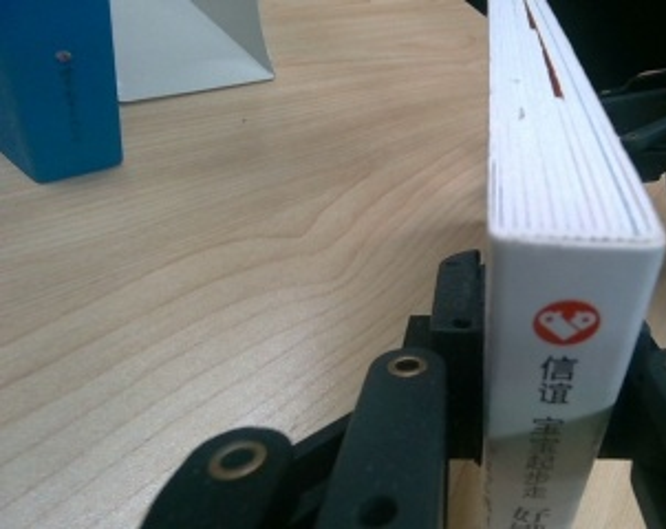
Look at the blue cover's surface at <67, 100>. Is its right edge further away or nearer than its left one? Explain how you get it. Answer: Normal (right, down, forward): (0.65, 0.67, -0.36)
Result: Further away
